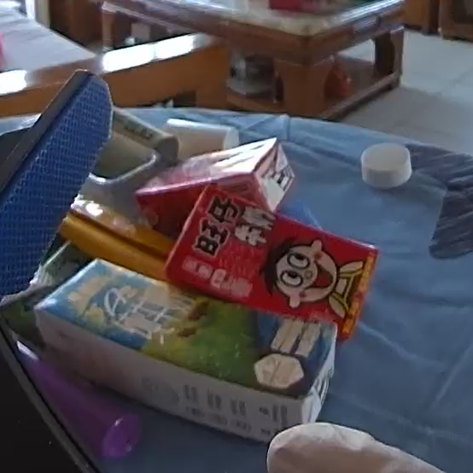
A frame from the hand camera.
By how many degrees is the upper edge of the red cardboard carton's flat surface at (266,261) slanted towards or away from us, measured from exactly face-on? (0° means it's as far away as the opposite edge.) 12° away from us
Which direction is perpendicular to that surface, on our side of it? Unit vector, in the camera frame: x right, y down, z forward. [0.01, -0.26, -0.97]
